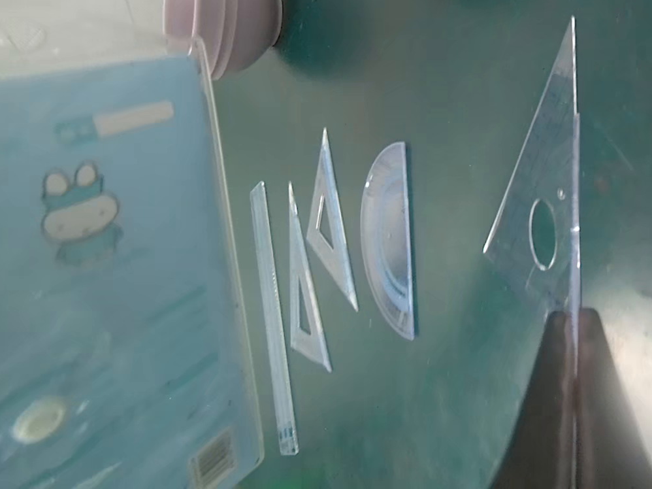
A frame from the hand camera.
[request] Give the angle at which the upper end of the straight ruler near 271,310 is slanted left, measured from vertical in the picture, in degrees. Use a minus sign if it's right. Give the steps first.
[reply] Ends: upper 255,182; lower 290,457
Result: 7
